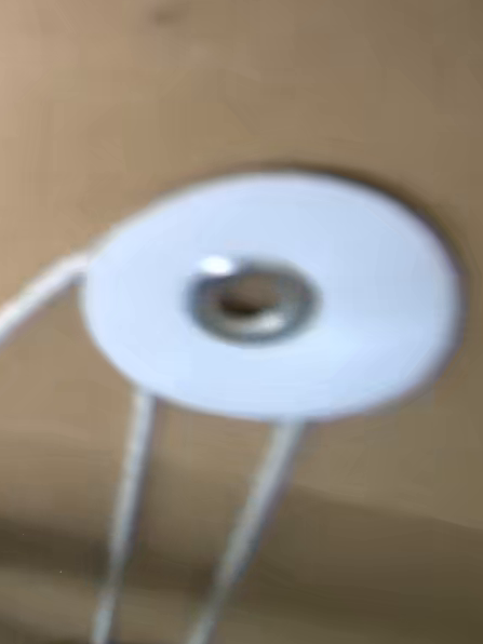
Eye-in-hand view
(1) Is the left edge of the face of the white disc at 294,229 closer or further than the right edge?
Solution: closer
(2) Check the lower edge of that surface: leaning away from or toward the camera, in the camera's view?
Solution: away
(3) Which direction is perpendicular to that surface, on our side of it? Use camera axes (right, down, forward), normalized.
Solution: [0.12, 0.65, -0.75]
